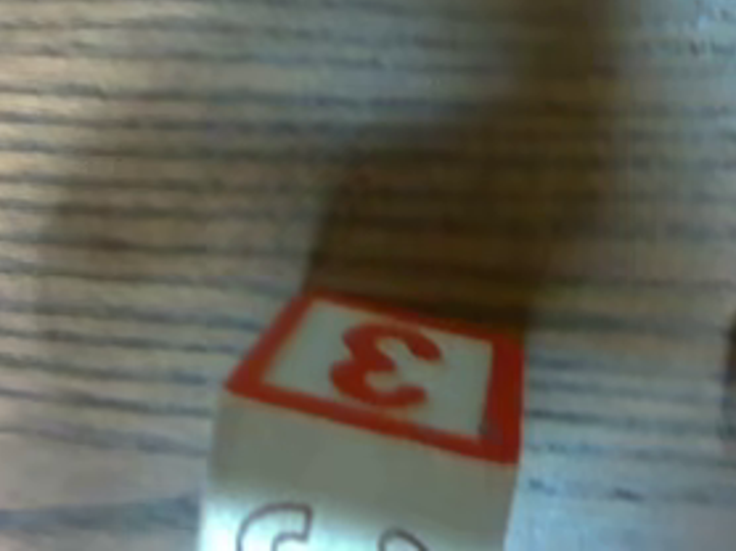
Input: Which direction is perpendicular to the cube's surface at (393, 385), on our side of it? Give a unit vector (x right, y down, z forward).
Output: x=0.19, y=-0.91, z=-0.36
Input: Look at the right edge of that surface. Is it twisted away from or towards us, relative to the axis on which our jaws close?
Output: away
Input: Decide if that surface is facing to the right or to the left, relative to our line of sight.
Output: right
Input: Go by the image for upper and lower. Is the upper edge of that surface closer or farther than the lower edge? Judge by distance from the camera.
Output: farther
